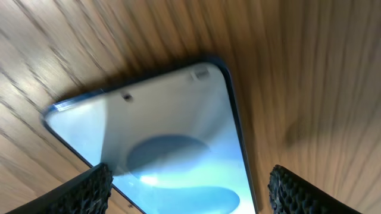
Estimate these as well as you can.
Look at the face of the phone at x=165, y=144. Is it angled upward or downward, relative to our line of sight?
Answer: Down
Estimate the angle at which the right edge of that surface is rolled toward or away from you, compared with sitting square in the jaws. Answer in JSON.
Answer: {"direction": "away", "degrees": 5}
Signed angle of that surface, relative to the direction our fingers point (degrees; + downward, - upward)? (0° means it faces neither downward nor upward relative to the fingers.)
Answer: 10
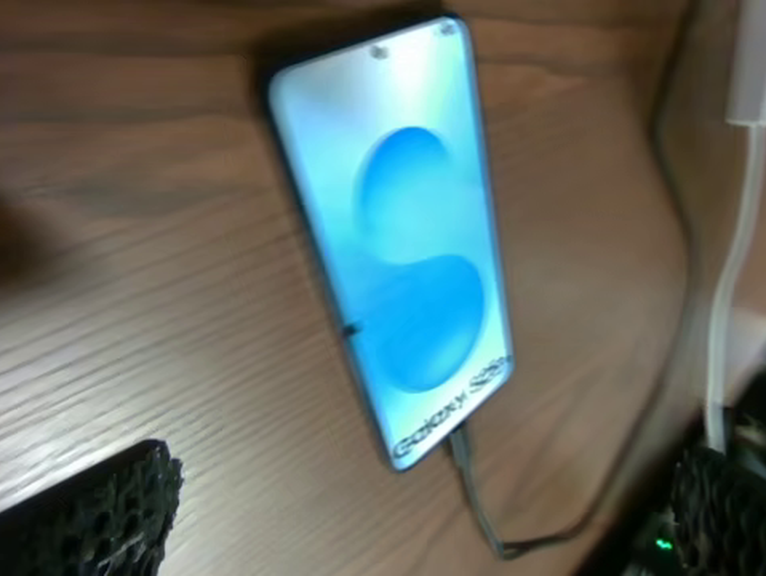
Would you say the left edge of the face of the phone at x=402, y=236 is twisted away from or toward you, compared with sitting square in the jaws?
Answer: Toward
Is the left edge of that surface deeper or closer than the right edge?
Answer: Closer
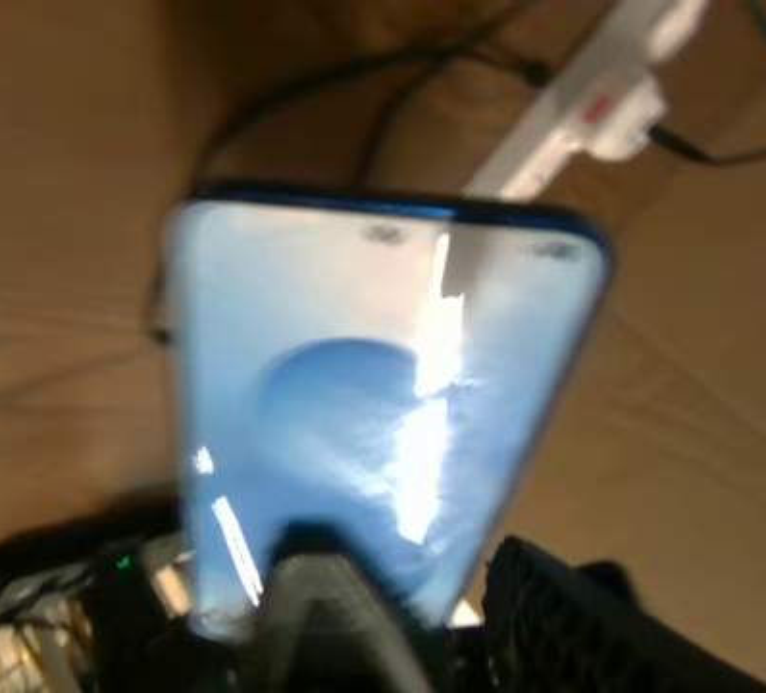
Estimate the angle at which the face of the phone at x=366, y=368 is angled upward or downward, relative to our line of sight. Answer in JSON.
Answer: {"direction": "down", "degrees": 38}
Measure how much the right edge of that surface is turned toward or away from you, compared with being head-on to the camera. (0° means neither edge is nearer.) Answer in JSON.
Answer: {"direction": "toward", "degrees": 3}
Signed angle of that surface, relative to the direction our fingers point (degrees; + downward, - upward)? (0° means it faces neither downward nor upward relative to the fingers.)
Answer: 11
